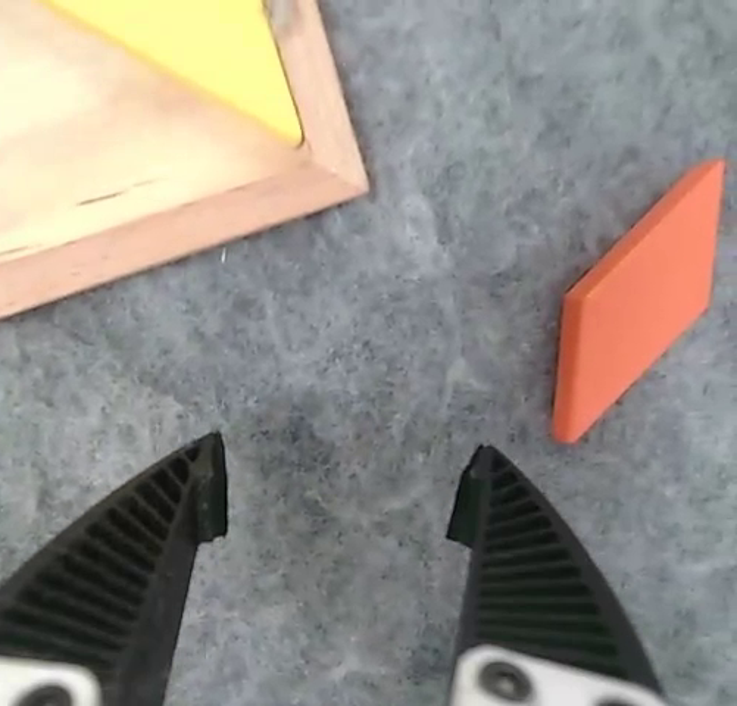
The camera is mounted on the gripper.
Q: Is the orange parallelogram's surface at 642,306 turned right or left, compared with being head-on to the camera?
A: right
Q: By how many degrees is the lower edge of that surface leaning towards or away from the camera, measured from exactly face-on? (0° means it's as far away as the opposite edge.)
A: away from the camera by 7°
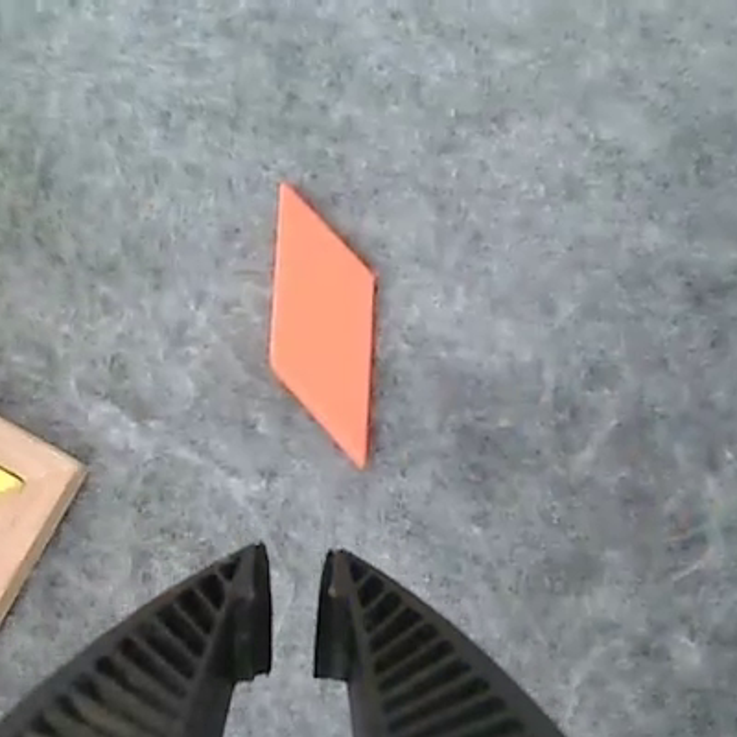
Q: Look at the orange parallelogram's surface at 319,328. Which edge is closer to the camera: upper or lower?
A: the lower edge
